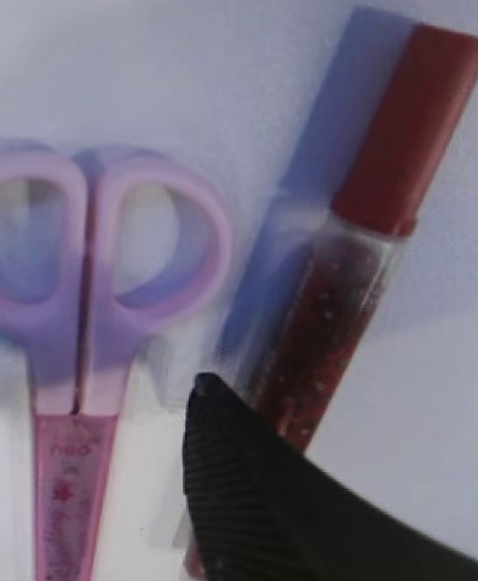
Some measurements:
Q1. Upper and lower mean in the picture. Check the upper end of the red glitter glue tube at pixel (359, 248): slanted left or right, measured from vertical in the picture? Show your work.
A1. Ends: upper (455, 32); lower (274, 437)
Result: Right

